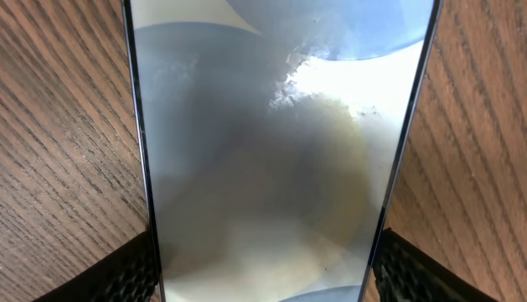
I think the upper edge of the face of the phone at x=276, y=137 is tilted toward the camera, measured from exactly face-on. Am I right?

Yep

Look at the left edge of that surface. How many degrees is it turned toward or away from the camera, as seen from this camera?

6 degrees toward the camera

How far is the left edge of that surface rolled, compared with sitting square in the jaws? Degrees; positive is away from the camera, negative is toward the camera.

-3

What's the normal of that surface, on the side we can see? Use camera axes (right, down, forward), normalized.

(0.06, 0.36, -0.93)

